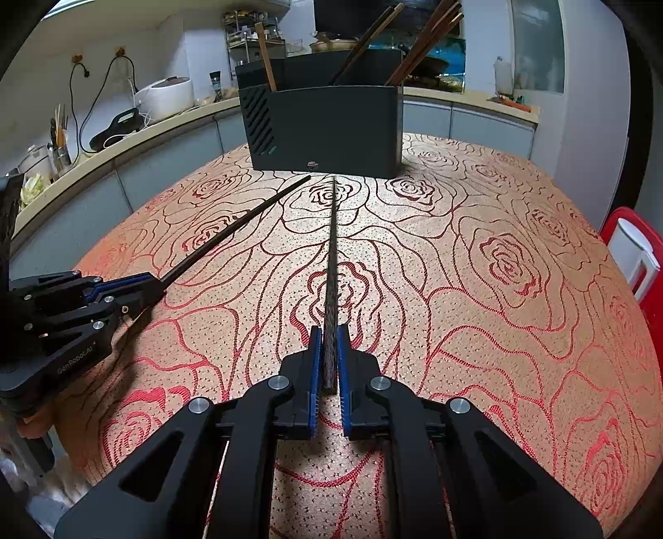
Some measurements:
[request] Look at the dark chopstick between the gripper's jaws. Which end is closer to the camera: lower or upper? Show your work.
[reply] Ends: upper (335, 177); lower (328, 395)
Axis, lower to upper (right, down, forward): x=0.02, y=-0.66, z=0.75
Result: the lower end
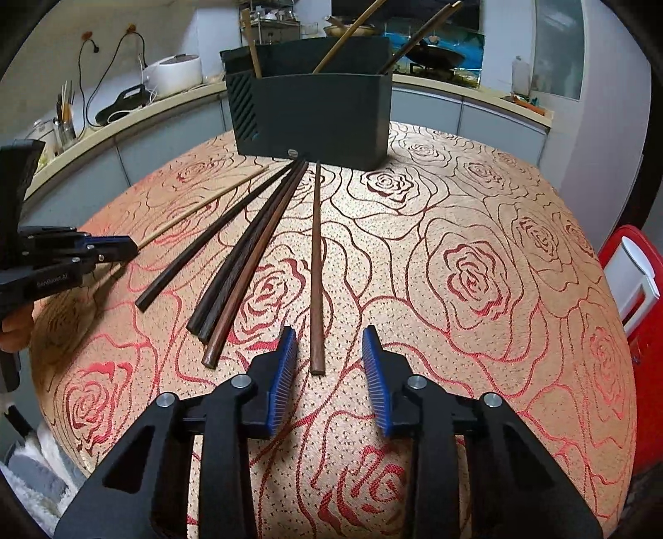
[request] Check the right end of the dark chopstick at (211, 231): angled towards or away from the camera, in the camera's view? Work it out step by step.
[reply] Ends: right (294, 163); left (138, 308)
Axis, left to right (right, down, forward): x=0.38, y=-0.66, z=0.65
Result: away from the camera
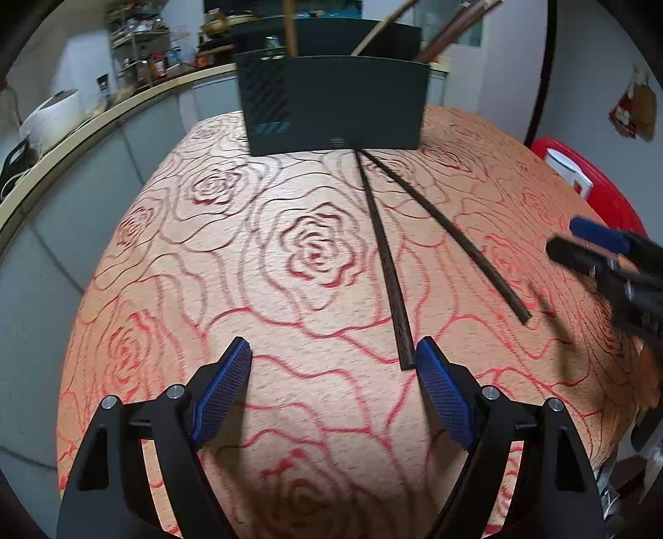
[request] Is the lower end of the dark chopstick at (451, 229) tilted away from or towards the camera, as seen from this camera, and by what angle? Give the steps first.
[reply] Ends: lower (528, 321); upper (360, 148)
Axis, upper to lower (right, down, forward): x=0.38, y=0.70, z=-0.60
Result: 35° towards the camera
